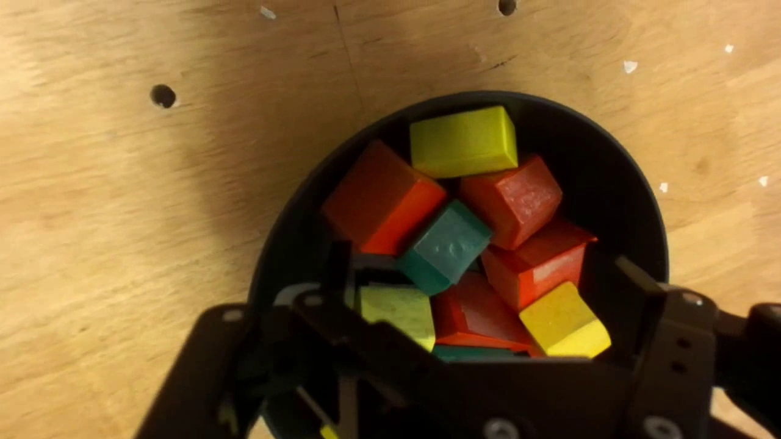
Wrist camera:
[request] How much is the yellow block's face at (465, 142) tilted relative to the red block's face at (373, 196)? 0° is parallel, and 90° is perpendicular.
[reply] 7°.
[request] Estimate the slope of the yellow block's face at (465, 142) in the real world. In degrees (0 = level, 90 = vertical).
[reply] 34°.
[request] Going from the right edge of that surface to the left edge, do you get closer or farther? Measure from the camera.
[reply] Farther.
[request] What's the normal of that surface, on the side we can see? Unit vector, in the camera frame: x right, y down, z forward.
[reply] (-0.32, 0.04, -0.95)
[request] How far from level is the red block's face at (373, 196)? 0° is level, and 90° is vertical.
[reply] 39°.
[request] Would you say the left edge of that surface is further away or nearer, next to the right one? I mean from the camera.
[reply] Further away.
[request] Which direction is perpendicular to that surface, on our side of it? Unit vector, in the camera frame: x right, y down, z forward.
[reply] (-0.37, -0.07, -0.93)
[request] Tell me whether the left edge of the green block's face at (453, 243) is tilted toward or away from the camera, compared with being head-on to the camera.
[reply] Toward.
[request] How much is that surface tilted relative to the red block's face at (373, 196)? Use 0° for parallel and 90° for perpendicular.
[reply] 40°.
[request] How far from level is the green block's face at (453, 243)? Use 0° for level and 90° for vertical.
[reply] 8°.
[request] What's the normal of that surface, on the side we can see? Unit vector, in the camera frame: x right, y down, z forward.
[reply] (0.29, 0.09, -0.95)
